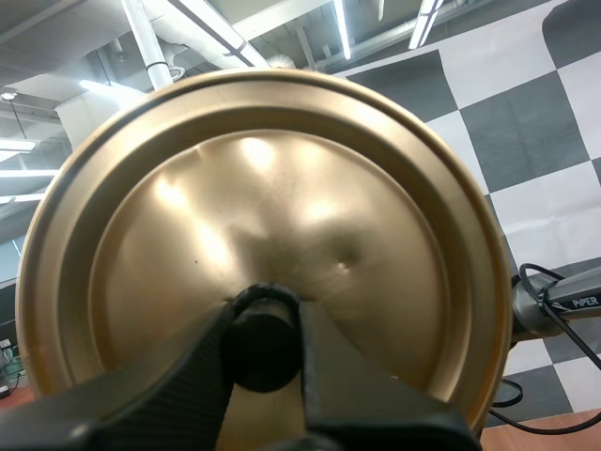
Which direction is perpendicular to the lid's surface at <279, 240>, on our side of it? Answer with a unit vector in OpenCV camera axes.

x=-0.02, y=-0.01, z=-1.00

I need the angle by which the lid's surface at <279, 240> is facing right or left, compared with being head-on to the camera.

4 deg left

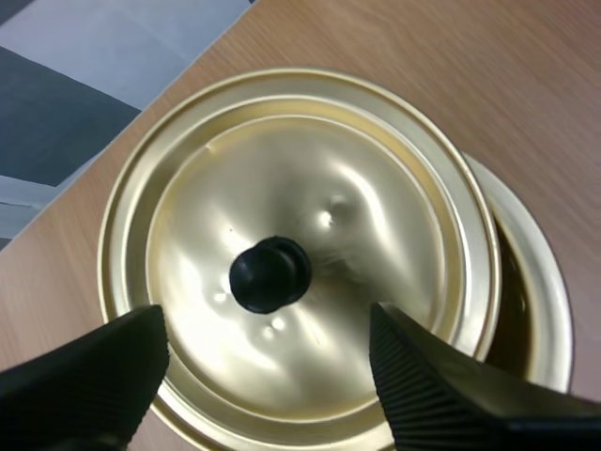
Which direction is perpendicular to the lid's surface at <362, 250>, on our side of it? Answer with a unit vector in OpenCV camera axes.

x=-0.26, y=-0.03, z=-0.96

